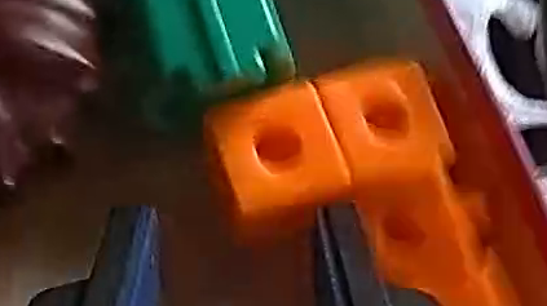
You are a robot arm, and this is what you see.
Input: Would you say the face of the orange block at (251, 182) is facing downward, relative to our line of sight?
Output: No.
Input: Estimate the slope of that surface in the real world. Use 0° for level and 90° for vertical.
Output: 7 degrees.
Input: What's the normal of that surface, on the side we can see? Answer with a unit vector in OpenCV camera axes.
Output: x=0.07, y=-0.34, z=-0.94
